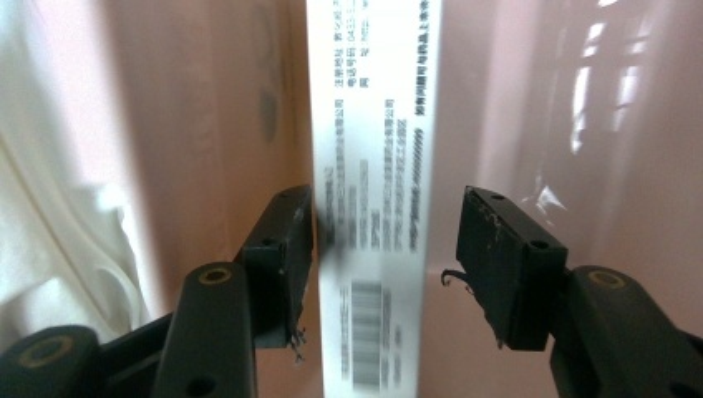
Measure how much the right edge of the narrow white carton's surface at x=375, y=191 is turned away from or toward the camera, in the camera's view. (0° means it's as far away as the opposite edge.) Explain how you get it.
Normal (right, down, forward): (-0.12, 0.28, -0.95)
Result: 3 degrees toward
